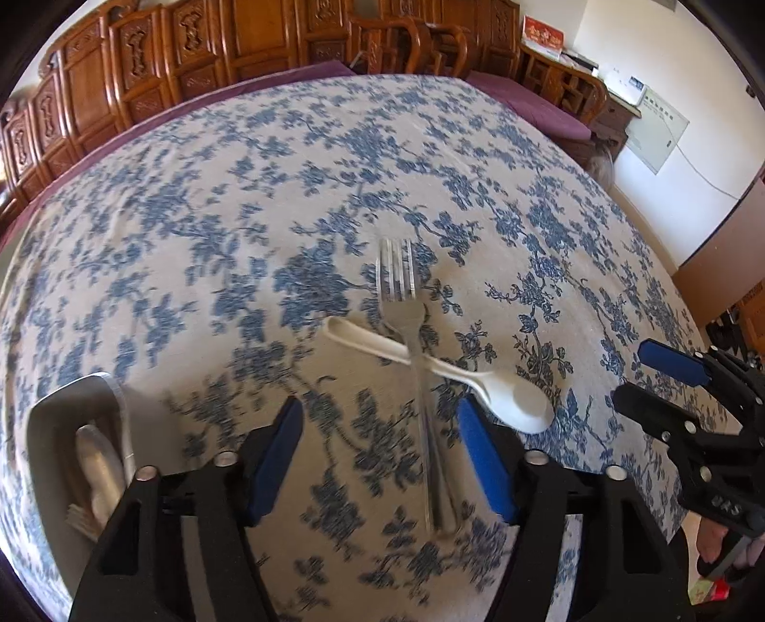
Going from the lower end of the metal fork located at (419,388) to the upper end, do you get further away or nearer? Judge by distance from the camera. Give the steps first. Ends: upper (387,238); lower (446,536)
Axis, lower to upper (right, down, forward): x=-0.16, y=-0.88, z=0.46
Result: further away
